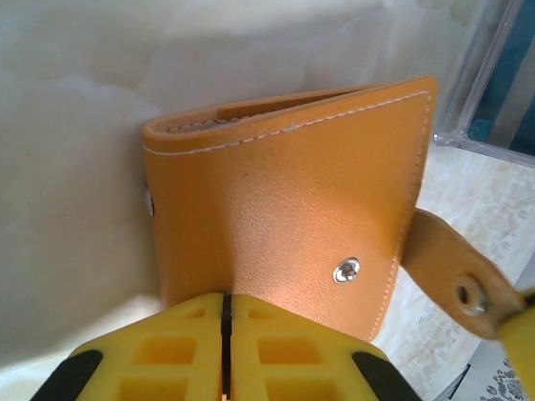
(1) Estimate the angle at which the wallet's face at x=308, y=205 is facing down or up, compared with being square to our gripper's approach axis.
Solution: 1 degree down
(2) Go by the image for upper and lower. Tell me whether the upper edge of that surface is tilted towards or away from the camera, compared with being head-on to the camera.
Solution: towards
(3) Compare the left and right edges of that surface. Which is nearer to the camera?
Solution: left
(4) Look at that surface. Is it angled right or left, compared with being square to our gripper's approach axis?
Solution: right
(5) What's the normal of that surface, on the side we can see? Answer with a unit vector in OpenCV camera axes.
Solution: [0.54, 0.46, -0.70]
